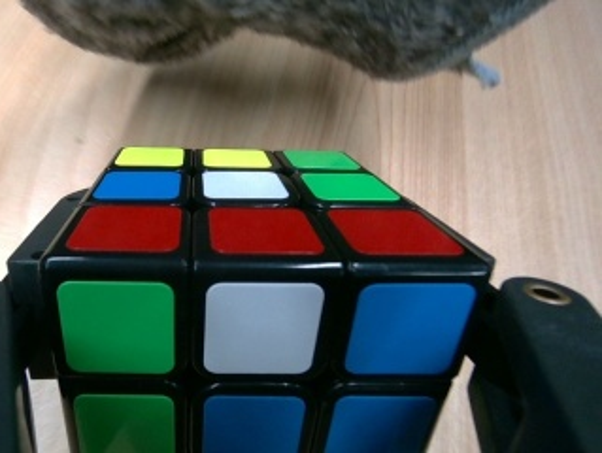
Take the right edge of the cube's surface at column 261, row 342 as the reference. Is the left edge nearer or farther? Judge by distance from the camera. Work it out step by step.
Normal (right, down, forward): [0.21, 0.35, -0.91]
Result: Nearer

